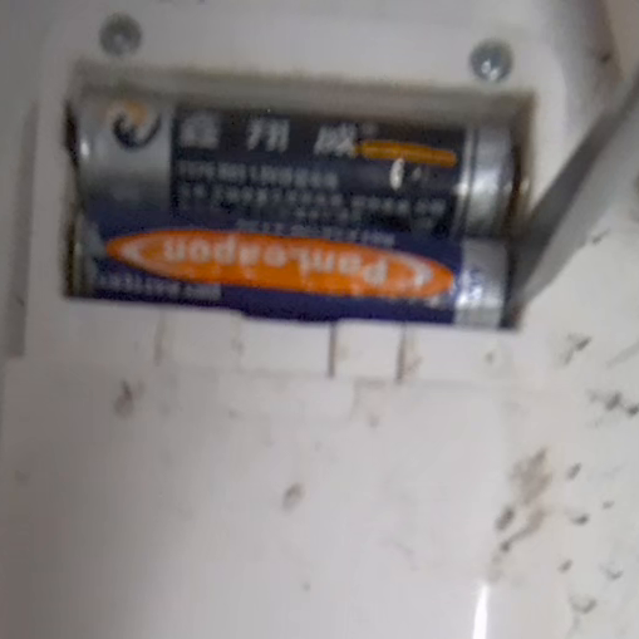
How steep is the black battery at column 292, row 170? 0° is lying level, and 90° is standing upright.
5°.
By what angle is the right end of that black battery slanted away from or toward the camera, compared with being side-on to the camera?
3° toward the camera.
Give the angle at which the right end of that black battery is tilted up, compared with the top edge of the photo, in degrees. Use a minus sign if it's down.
-6
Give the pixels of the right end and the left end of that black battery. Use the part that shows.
column 515, row 192 and column 71, row 149
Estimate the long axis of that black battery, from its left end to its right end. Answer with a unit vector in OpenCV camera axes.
(0.99, 0.11, 0.00)
